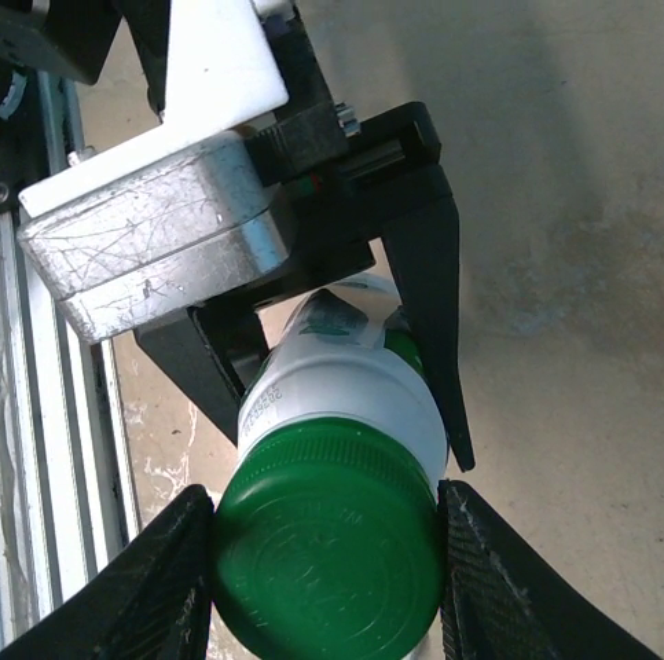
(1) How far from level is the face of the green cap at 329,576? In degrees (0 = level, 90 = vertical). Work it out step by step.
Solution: Normal (right, down, forward): [-0.02, 0.15, -0.99]
Up: [-0.27, -0.14, -0.95]
Result: 22°
